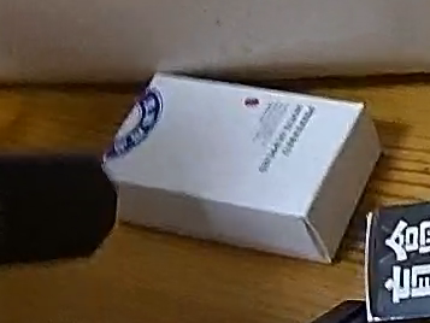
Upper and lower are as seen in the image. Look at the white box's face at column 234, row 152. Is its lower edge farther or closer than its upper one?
Closer

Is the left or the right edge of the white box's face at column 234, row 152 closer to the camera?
The right edge

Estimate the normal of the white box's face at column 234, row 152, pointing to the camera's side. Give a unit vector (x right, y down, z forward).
(-0.41, -0.62, -0.67)

